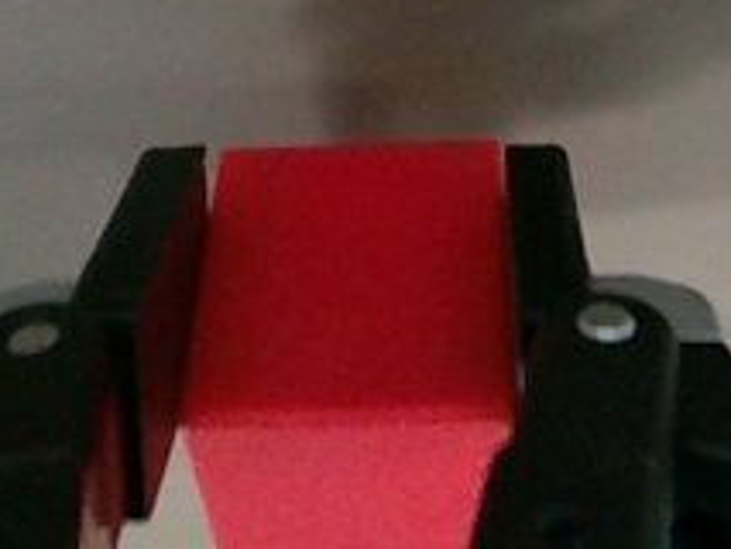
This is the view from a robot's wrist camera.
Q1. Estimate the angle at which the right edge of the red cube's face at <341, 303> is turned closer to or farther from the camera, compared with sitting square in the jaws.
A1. 1° closer.

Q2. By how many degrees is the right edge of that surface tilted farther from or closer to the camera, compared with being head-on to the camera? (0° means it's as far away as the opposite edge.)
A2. 5° closer.

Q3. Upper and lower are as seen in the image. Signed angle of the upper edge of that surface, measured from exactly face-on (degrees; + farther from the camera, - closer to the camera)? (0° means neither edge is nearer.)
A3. 34

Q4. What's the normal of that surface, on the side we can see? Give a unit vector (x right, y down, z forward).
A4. (-0.07, -0.57, -0.82)

